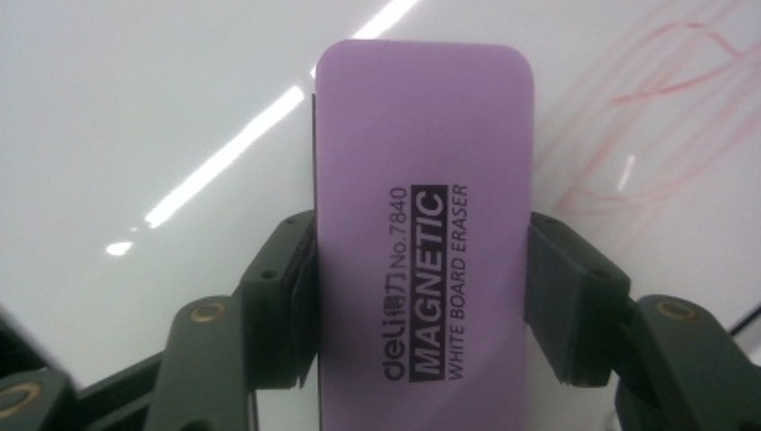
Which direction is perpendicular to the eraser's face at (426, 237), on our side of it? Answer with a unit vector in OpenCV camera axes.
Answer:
(0.09, 0.05, -0.99)
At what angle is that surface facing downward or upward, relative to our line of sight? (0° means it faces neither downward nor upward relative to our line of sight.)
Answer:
7 degrees down
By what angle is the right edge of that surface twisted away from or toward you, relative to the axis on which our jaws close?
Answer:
5 degrees away
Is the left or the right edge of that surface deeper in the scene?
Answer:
Right
